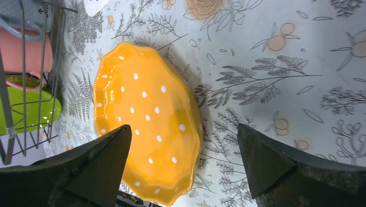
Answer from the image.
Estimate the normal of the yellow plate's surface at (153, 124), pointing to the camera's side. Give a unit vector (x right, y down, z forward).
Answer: [-0.63, 0.18, -0.75]
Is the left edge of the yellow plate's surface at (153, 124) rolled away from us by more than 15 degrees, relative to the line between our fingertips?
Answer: yes
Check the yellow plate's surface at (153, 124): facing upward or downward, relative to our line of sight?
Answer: down
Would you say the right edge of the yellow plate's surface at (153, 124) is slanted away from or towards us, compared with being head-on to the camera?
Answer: towards
